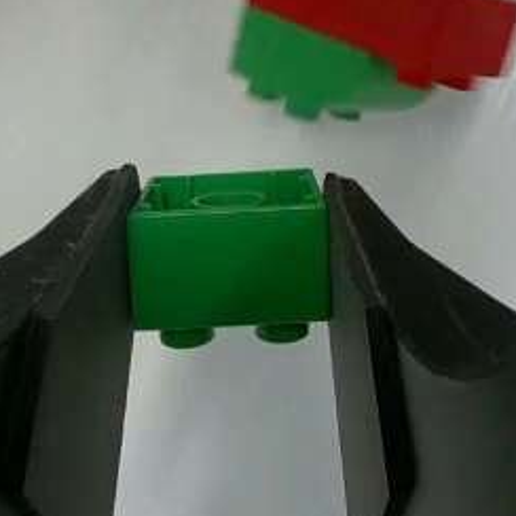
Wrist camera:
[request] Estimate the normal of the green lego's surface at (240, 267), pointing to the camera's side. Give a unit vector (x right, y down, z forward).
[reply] x=0.02, y=0.32, z=-0.95
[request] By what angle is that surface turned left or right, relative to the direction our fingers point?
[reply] 2° right
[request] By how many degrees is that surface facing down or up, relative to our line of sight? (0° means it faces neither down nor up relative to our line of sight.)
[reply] 19° down
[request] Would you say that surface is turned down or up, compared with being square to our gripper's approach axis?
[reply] up
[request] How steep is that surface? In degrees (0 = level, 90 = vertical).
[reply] 12°
